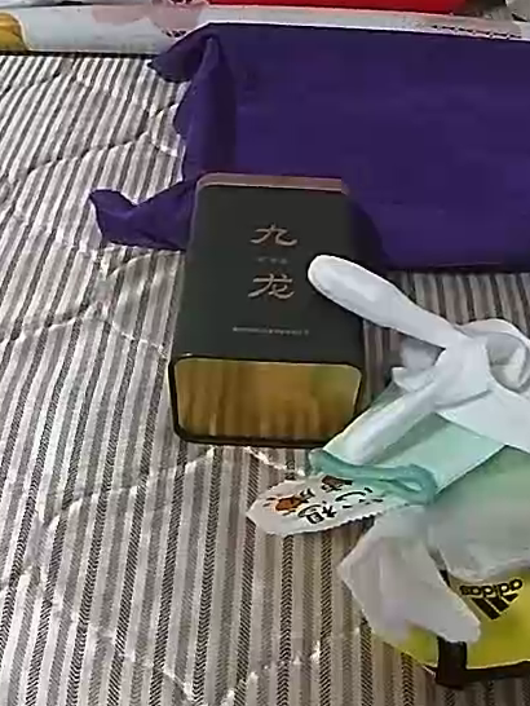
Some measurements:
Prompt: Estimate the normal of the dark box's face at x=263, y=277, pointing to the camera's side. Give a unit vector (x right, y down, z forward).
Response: [0.02, -0.63, -0.77]

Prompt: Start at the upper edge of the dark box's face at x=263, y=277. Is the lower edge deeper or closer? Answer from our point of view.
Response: Closer

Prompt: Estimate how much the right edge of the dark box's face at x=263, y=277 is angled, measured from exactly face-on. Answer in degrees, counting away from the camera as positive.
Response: 1

